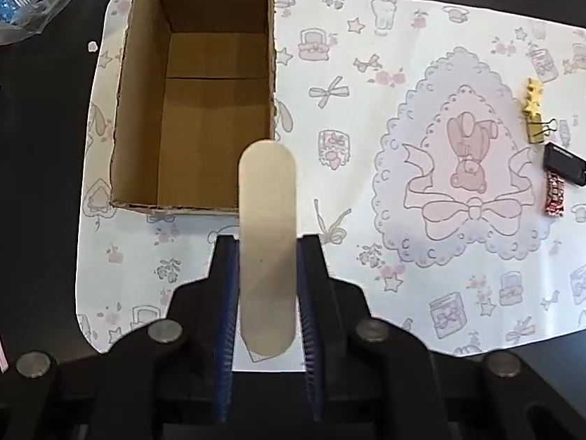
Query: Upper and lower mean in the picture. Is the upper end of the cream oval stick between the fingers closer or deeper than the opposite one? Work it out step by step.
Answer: Ends: upper (266,140); lower (268,357)
Axis, lower to upper (right, down, forward): (0.00, -0.99, -0.12)
Result: Closer.
